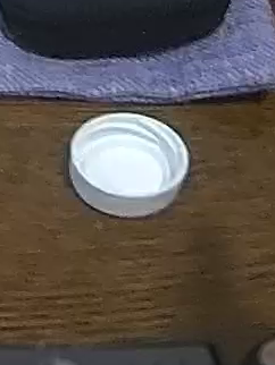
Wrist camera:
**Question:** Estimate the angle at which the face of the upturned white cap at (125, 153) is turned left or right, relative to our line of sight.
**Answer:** Right by 7 deg.

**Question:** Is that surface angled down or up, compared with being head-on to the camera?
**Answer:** Up.

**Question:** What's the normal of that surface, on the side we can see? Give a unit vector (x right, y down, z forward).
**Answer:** x=0.10, y=-0.63, z=-0.77

